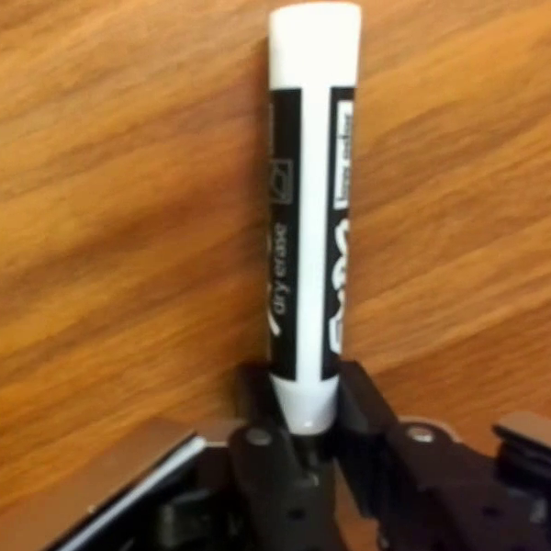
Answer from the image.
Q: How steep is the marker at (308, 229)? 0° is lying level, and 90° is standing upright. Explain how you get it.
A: Ends: upper (316, 2); lower (301, 434)
Axis, lower to upper (right, down, forward): x=0.01, y=-0.97, z=-0.25
Up: x=0.12, y=0.22, z=-0.97
Result: 1°.
